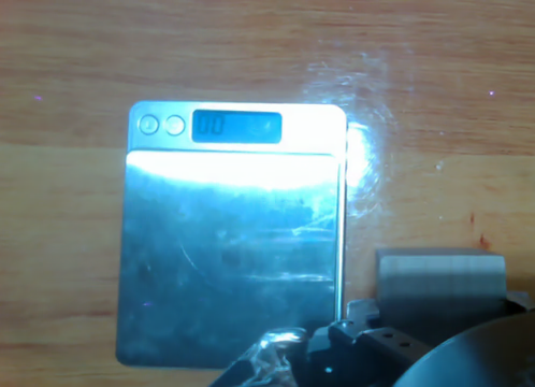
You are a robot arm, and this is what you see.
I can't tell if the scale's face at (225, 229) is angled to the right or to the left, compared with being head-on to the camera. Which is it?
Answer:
left
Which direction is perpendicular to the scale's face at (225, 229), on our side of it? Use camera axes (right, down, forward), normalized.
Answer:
[-0.19, -0.08, -0.98]
